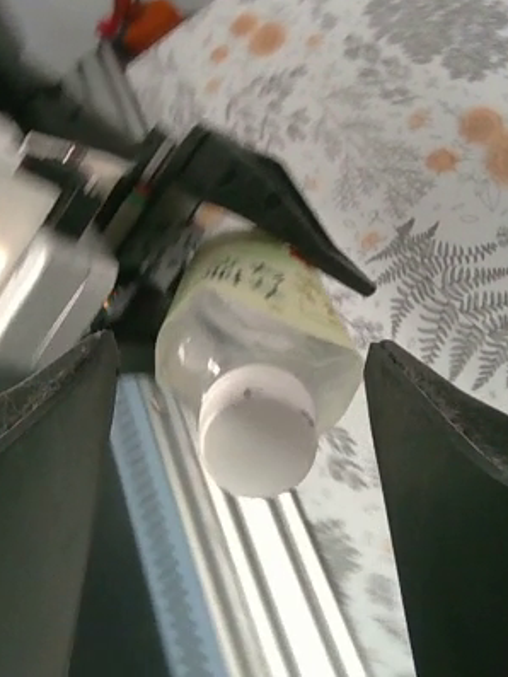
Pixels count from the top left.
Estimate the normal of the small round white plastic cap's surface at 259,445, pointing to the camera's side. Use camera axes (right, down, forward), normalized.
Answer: (0.08, 0.32, -0.94)
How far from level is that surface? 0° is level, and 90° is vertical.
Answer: 49°
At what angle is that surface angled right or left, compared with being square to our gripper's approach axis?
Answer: Right by 5°
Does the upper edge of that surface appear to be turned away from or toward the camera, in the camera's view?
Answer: Toward the camera
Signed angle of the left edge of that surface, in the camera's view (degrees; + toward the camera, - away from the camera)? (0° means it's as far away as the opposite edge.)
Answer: 6
